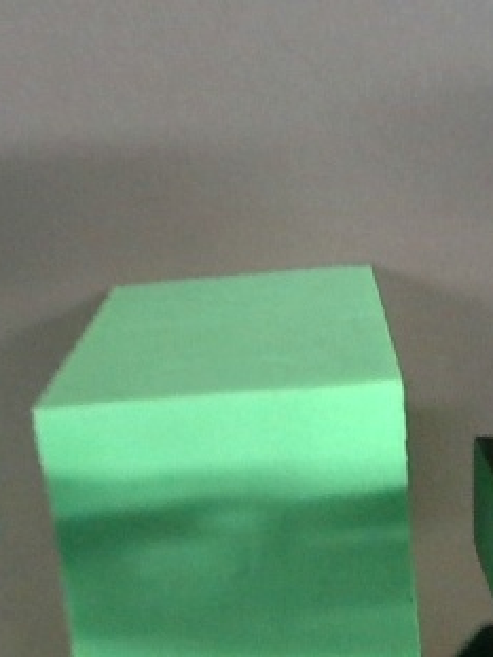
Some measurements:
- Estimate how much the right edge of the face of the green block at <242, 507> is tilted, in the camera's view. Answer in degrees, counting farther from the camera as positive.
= -6
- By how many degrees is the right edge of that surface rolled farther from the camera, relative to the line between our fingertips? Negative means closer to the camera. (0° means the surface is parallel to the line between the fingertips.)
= -2
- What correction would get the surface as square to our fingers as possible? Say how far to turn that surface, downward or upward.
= turn it up by 2 degrees
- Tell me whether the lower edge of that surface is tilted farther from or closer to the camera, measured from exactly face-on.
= farther
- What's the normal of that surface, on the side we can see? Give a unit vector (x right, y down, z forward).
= [-0.08, 0.36, -0.93]
